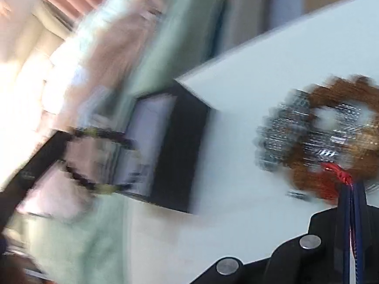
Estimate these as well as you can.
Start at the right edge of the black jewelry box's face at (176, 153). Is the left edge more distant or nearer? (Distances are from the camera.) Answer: Nearer
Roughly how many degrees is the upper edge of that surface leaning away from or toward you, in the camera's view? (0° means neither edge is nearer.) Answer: 1° away
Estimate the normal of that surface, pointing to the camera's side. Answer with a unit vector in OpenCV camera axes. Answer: [0.64, -0.04, -0.77]
